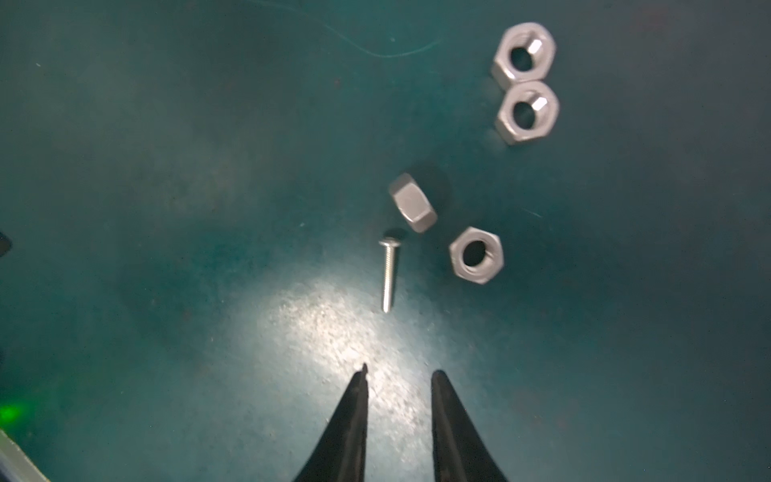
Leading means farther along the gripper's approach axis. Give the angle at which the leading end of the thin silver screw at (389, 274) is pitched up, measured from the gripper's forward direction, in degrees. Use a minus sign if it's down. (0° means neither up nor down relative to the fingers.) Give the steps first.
Ends: upper (391, 237); lower (386, 312)
Axis, lower to upper (right, down, forward): (0.07, -0.99, -0.15)
Fingers: (0.02, -0.47, 0.88)
Result: 70

